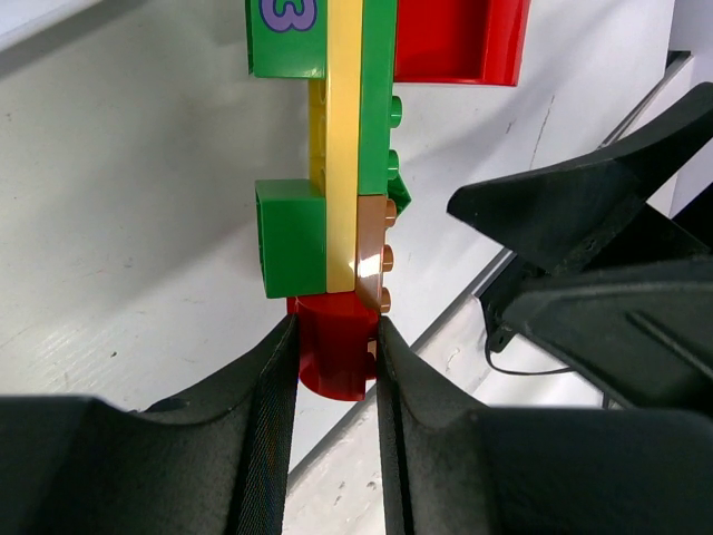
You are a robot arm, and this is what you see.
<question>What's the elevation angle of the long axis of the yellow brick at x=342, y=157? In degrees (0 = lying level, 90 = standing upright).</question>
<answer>1°</answer>
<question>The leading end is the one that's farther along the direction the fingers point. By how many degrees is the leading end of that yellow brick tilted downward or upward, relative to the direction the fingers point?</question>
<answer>63° upward</answer>
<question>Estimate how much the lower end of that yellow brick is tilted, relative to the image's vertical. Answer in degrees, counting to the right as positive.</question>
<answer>0</answer>
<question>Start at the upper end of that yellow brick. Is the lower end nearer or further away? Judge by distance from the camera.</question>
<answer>further away</answer>
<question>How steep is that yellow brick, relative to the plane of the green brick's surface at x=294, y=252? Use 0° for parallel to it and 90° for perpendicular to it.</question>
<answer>4°</answer>
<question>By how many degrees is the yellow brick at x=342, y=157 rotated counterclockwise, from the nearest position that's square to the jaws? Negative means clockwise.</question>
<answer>0</answer>
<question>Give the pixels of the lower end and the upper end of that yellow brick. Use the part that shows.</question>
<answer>x=342, y=292 and x=343, y=0</answer>
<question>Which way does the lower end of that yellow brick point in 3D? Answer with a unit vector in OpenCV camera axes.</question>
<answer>[-0.01, 0.92, 0.39]</answer>
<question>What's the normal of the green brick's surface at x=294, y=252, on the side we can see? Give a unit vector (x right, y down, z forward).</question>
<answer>[0.15, 0.33, -0.93]</answer>
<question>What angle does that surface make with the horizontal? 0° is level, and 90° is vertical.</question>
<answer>32°</answer>
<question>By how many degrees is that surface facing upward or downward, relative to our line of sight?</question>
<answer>17° downward</answer>
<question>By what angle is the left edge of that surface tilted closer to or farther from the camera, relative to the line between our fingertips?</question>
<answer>9° closer to the camera</answer>
